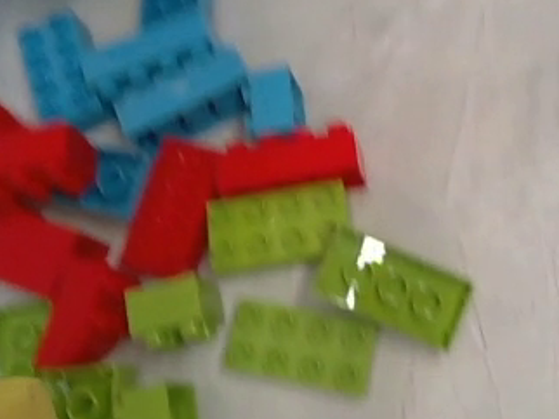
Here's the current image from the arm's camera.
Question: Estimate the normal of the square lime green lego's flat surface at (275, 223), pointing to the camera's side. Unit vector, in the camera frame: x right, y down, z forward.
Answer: [-0.24, -0.20, -0.95]

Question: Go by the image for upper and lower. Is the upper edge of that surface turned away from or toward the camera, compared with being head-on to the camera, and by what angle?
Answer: away from the camera by 11°

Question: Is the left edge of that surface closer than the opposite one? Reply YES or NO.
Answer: NO

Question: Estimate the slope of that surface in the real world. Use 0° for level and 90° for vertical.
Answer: 4°

